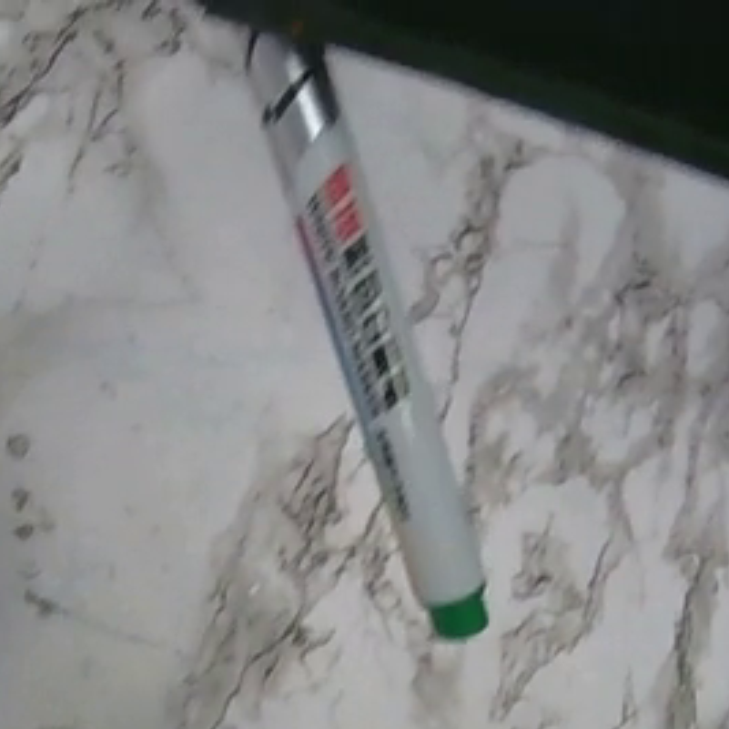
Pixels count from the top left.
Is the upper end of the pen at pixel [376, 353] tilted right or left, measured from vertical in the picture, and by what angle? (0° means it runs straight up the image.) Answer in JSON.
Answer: {"direction": "left", "degrees": 18}
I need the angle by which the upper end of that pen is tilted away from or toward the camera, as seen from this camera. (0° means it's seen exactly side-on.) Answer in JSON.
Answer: {"direction": "toward", "degrees": 14}
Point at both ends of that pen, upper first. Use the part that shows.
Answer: [269, 28] and [469, 637]
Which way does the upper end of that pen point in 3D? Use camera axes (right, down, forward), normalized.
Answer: [-0.32, -0.92, -0.23]
